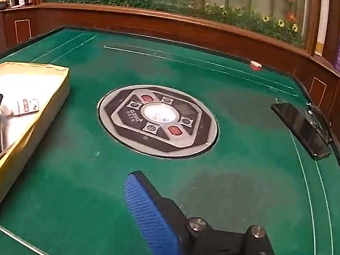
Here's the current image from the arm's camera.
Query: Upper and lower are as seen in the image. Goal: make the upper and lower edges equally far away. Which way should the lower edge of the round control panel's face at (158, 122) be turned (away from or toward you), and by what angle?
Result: Turn it 56 degrees away from me
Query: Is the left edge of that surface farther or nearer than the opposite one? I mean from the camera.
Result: Nearer
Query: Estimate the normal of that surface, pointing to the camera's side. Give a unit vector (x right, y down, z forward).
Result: [0.21, -0.81, -0.55]
